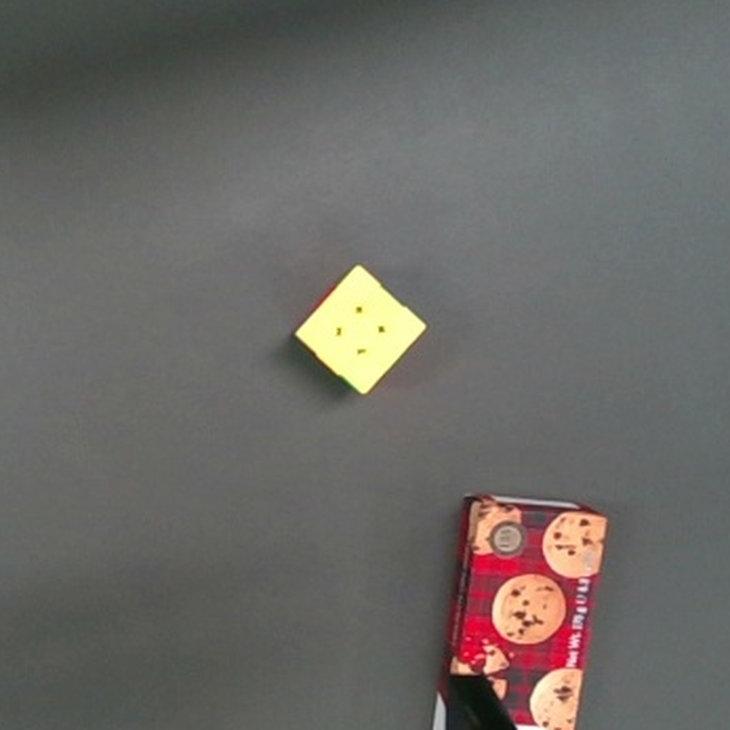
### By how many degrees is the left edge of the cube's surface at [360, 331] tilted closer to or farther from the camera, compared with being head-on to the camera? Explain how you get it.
Normal (right, down, forward): [0.13, 0.07, -0.99]
Result: Closer by 7 degrees

